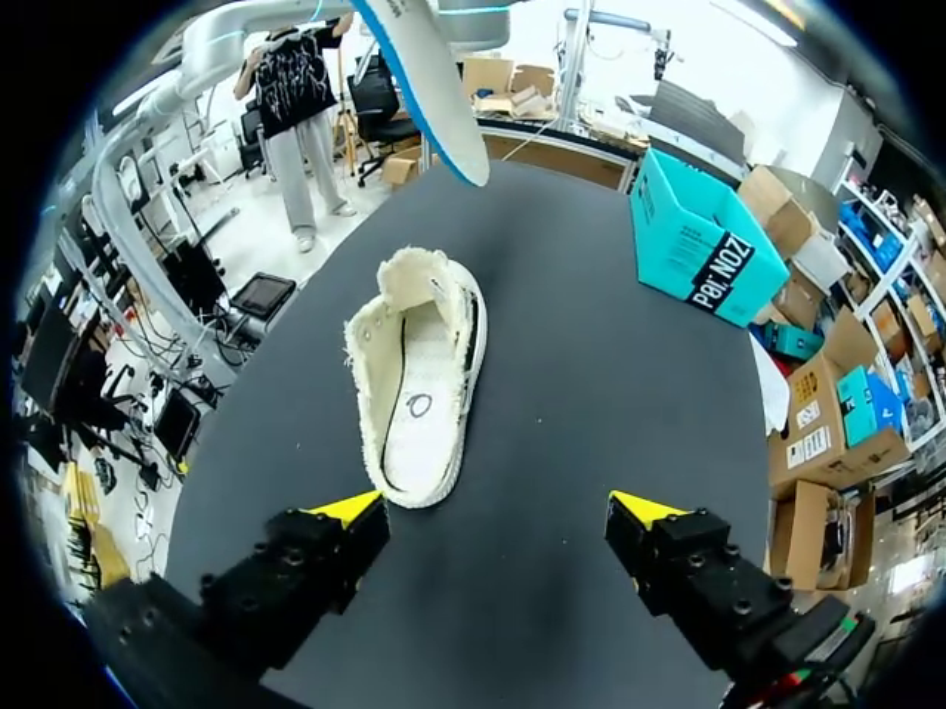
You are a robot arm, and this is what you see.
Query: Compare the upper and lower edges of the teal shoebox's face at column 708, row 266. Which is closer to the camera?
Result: The upper edge
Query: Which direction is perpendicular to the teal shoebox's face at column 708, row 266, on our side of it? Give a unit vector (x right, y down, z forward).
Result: x=-0.33, y=0.79, z=-0.52
